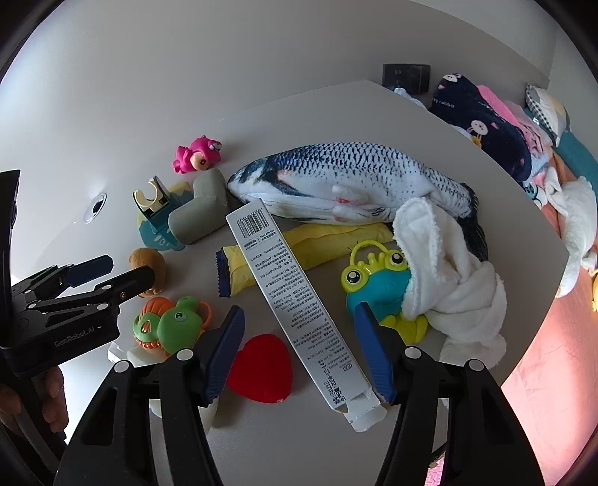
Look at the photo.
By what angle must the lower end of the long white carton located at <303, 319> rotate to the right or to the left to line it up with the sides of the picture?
Turn it to the left by 30 degrees.
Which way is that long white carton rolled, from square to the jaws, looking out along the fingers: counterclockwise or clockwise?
Counterclockwise.
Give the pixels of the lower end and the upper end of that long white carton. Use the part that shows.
<370, 427> and <242, 206>
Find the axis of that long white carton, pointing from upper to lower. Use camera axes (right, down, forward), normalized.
x=0.49, y=0.82, z=-0.28
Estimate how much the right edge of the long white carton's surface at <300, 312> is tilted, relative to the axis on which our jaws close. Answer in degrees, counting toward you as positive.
1
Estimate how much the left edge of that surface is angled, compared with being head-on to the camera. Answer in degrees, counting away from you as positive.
1
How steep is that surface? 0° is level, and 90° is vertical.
13 degrees.
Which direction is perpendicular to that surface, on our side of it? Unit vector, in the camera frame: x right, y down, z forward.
x=-0.02, y=-0.33, z=-0.95
